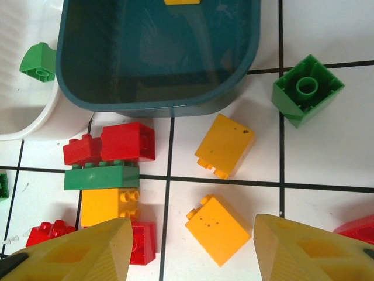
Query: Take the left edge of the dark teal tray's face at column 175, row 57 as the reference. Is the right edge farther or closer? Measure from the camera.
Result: closer
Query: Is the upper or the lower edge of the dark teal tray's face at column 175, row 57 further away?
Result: the upper edge
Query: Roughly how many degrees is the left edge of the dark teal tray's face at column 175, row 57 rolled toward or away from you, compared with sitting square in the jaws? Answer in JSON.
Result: {"direction": "away", "degrees": 15}
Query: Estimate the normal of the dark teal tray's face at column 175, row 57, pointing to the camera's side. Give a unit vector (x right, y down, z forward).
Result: [-0.28, -0.18, -0.94]
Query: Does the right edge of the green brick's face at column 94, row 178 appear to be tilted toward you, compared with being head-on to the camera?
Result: yes
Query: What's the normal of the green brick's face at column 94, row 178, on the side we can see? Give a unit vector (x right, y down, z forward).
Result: [-0.31, -0.19, -0.93]
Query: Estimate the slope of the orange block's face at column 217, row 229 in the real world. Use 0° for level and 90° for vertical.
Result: 1°
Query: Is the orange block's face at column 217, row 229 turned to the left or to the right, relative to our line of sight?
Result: left
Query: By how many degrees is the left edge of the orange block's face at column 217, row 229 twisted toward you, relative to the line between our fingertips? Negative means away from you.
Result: -17
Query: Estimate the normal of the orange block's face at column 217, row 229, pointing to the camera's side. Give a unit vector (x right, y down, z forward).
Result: [-0.31, -0.16, -0.94]
